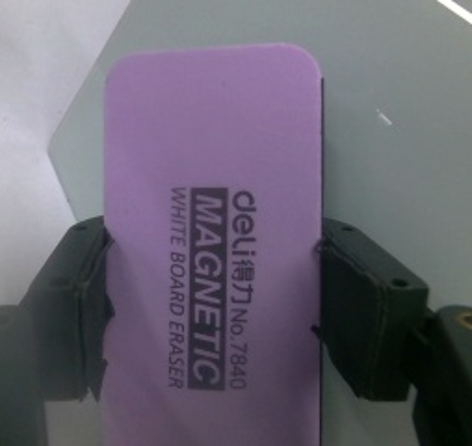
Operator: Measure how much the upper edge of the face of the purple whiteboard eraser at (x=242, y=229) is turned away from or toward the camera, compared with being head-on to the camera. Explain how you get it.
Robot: Normal (right, down, forward): (-0.02, -0.11, -0.99)
Result: away by 5 degrees
